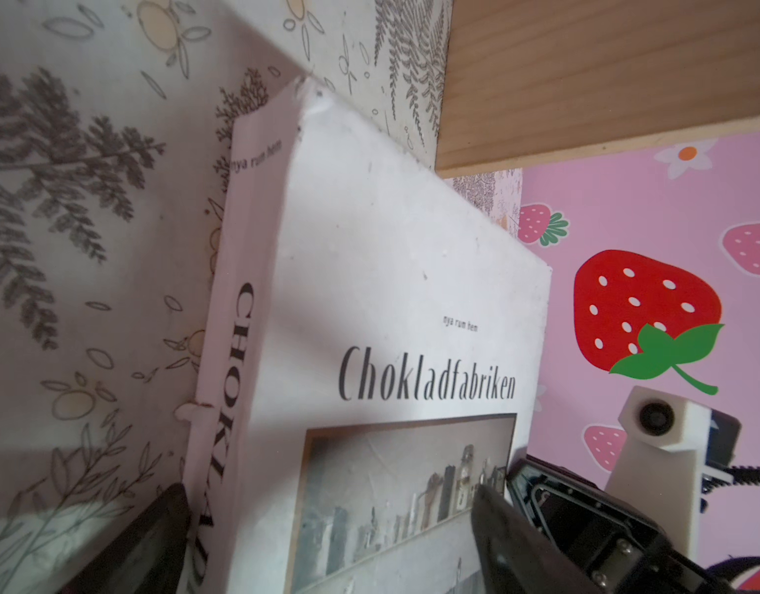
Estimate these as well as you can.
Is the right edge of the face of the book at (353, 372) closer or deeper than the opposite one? Deeper
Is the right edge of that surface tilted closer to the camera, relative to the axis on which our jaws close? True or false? False
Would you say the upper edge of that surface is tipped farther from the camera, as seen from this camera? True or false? False
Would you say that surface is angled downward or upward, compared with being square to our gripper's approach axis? Up
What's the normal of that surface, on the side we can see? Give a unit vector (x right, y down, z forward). (0.75, 0.08, -0.66)
